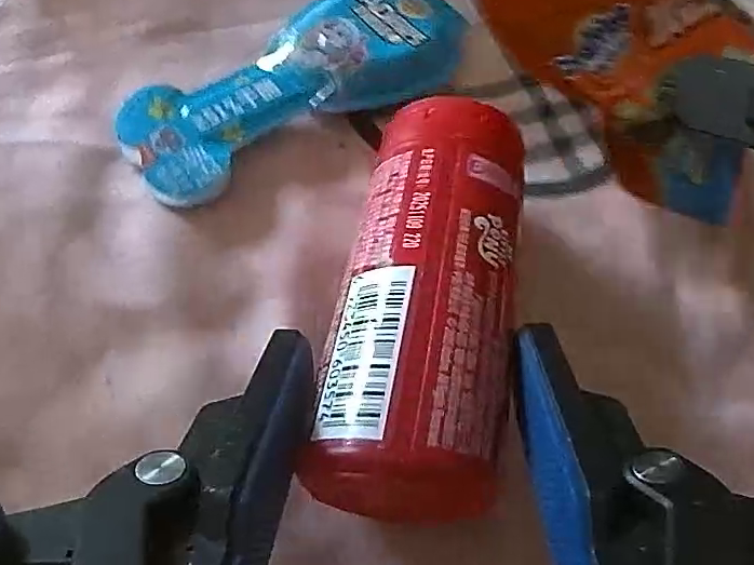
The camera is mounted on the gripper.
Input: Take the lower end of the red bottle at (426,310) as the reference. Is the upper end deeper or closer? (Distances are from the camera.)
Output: Deeper.
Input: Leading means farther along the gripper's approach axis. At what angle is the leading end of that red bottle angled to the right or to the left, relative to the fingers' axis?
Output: 10° to the right.
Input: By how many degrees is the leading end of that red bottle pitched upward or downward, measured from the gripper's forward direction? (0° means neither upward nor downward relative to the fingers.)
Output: 29° upward.
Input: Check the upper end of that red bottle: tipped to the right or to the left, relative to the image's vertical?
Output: To the right.
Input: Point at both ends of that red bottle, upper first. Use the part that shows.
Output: (459,96) and (389,523)
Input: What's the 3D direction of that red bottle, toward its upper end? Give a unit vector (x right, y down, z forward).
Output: (0.18, -0.79, 0.59)
